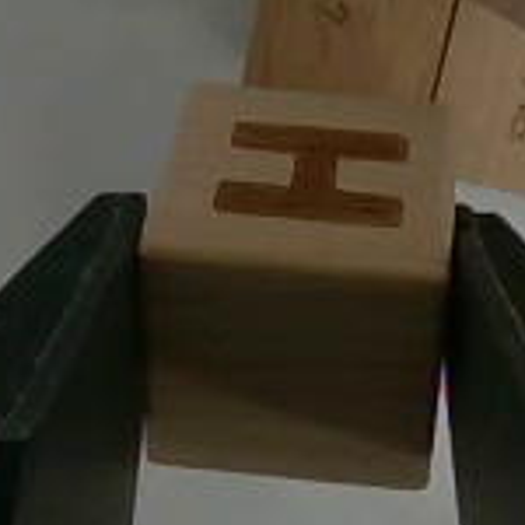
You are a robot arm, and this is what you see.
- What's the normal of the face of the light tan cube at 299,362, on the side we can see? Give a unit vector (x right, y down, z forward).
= [-0.14, 0.62, -0.77]
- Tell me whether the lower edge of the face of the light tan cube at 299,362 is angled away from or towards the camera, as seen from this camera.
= Away
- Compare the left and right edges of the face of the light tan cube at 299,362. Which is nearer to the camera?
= Right
